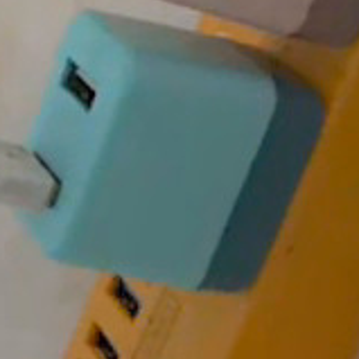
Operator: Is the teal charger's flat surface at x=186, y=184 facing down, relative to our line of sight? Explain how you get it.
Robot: Normal (right, down, forward): (0.45, 0.45, -0.78)
Result: yep
